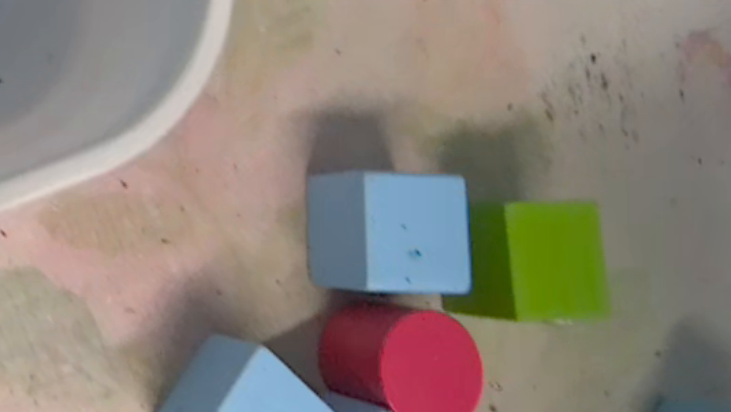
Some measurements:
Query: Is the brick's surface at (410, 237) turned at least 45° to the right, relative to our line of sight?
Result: no
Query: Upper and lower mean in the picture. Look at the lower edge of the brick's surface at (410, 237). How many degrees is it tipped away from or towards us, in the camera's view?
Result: 2° towards
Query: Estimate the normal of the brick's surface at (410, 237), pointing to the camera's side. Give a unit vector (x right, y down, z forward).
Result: [0.54, -0.05, -0.84]
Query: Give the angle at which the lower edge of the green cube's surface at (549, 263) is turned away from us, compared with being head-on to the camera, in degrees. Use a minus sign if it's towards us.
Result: -2
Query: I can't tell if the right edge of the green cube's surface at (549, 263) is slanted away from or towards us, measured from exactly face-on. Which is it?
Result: away
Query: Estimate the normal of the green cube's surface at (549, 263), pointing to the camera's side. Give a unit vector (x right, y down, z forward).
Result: [0.53, -0.06, -0.85]
